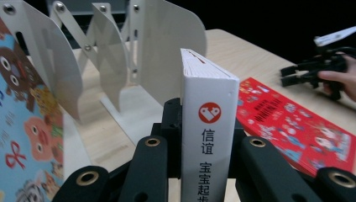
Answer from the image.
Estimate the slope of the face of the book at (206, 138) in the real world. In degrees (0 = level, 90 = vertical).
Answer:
70 degrees
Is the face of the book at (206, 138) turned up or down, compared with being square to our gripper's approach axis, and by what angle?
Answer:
1 degree down
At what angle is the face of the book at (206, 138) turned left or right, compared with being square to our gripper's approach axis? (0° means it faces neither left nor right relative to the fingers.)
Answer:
0 degrees
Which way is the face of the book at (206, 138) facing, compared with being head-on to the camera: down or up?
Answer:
down
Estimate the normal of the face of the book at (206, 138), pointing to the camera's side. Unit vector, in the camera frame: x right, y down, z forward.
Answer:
[0.00, 0.31, -0.95]
